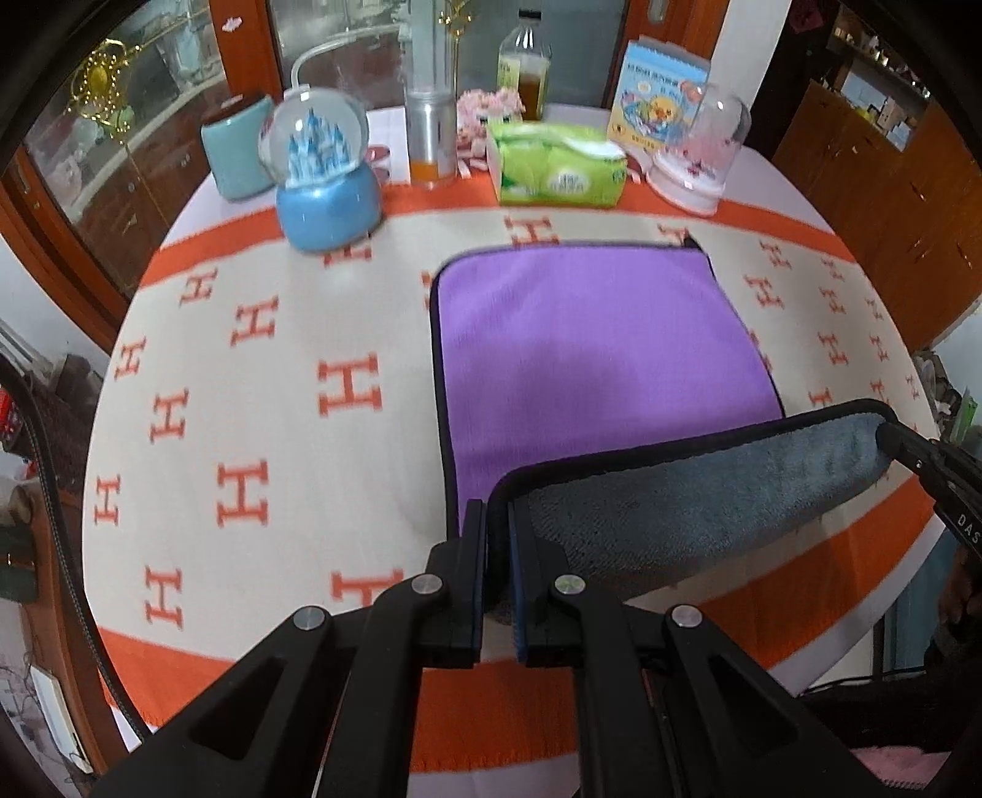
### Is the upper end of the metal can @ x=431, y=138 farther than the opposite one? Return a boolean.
false

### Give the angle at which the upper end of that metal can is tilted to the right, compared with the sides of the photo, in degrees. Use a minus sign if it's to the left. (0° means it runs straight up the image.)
-1

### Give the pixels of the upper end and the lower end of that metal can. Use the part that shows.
x=431, y=89 and x=432, y=187

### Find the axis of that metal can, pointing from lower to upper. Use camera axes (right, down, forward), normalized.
(0.06, -0.57, -0.82)

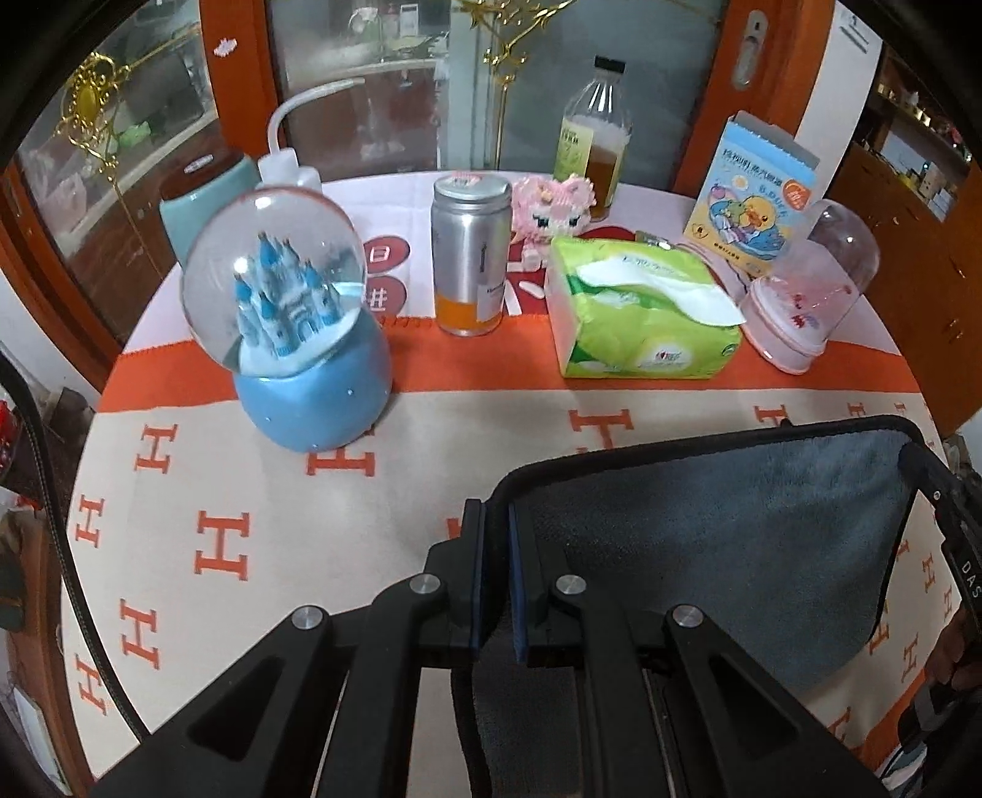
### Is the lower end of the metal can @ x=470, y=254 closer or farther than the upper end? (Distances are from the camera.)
farther

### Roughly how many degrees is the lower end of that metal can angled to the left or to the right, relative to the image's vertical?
1 degree to the left

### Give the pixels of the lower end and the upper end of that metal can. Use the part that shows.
x=468, y=337 and x=472, y=171

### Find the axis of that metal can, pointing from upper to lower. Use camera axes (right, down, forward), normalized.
(-0.05, 0.67, 0.74)

